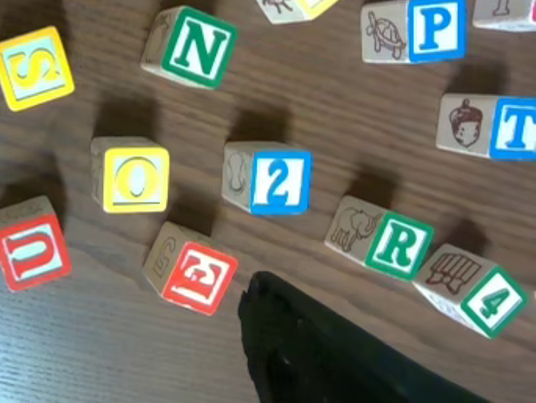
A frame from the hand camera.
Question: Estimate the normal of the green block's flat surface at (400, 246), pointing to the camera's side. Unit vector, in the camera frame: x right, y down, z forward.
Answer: x=0.49, y=0.25, z=-0.83

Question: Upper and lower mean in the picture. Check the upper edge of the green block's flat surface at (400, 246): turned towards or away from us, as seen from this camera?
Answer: towards

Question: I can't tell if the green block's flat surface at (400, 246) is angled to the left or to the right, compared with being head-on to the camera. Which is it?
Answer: right

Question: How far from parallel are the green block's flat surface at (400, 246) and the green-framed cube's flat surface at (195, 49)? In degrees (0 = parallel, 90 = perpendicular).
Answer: 1°

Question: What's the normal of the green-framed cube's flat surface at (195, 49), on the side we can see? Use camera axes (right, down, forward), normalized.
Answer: x=0.49, y=0.26, z=-0.83

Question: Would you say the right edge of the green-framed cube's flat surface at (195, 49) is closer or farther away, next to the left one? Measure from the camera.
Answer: farther away

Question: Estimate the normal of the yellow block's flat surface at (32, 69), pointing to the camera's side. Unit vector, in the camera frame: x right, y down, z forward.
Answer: x=0.50, y=0.25, z=-0.83

